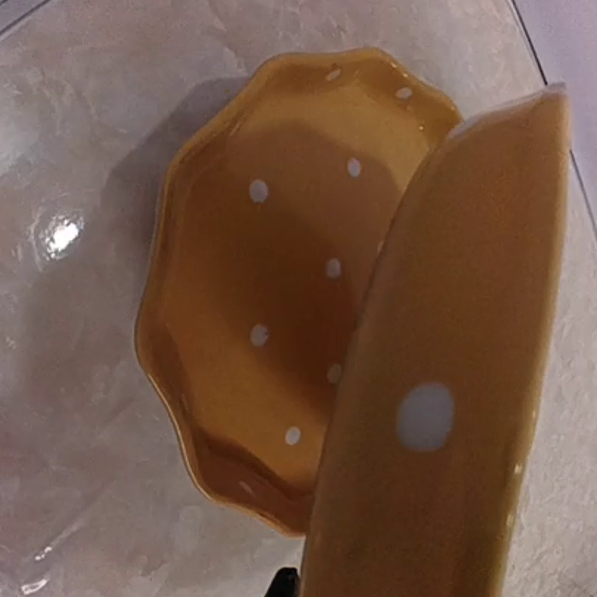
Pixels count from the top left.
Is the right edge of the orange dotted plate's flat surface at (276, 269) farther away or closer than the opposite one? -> Farther away.
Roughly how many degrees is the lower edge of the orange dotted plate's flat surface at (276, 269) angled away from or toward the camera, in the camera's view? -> 4° away.
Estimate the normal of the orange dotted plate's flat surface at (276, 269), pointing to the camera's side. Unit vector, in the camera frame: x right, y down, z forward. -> [0.57, 0.11, -0.82]
